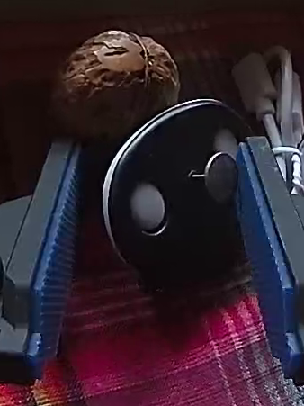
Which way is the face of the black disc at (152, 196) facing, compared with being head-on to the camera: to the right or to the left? Right
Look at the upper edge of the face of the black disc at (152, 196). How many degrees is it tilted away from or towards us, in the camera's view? 4 degrees towards
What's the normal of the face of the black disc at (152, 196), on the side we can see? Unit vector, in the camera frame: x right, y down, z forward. x=0.43, y=0.07, z=-0.90
